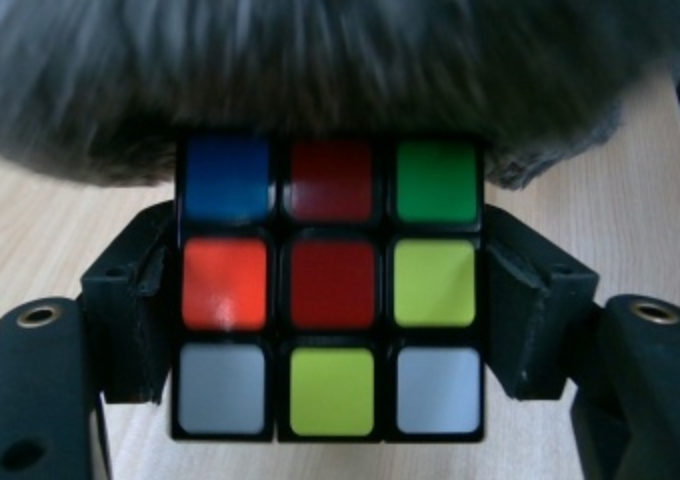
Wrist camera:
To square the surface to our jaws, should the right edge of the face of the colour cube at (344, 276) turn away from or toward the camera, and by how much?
turn it 1 degree away from the camera
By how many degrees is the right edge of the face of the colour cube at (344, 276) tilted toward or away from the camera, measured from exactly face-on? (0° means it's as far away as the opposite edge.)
6 degrees away from the camera
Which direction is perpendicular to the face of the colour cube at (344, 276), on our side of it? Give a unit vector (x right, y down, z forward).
(0.10, -0.08, -0.99)
